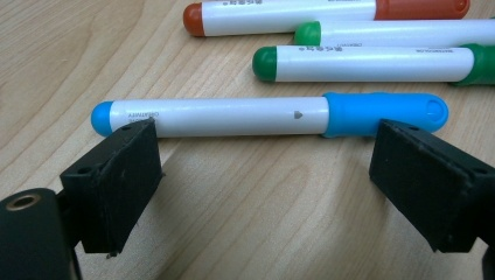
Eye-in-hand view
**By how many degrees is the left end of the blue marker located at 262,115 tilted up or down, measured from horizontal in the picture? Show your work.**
Ends: left 91,117; right 447,112
Result: Down by 1°.

